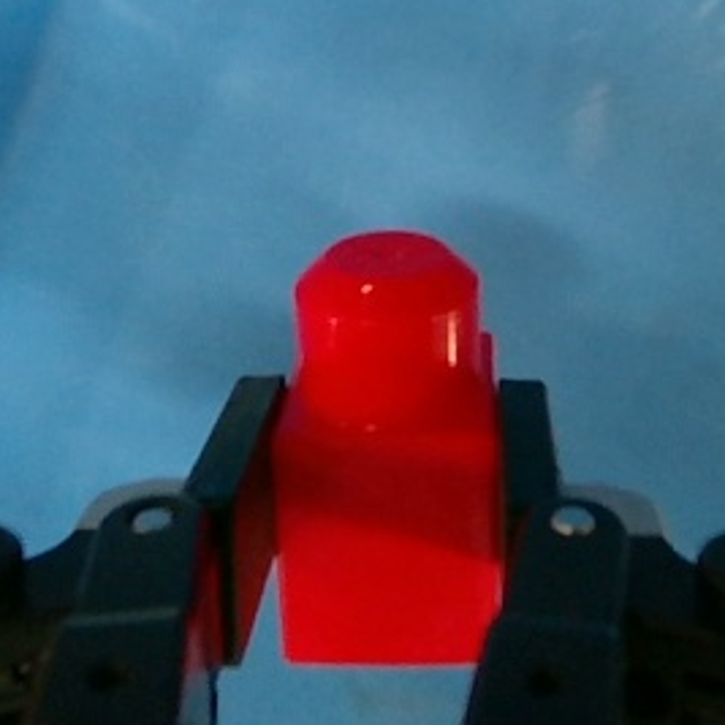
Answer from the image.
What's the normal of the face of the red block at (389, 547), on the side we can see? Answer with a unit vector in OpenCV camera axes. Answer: (-0.14, 0.37, -0.92)
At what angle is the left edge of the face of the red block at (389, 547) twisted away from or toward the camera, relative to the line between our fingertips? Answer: away from the camera by 3 degrees
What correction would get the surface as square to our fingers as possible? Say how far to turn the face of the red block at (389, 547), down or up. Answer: turn it up by 2 degrees
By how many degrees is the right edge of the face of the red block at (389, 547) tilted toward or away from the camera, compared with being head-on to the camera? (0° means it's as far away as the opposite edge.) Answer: toward the camera by 7 degrees
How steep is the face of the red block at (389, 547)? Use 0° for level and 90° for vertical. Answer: 6 degrees
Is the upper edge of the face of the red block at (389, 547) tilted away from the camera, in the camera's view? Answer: nope
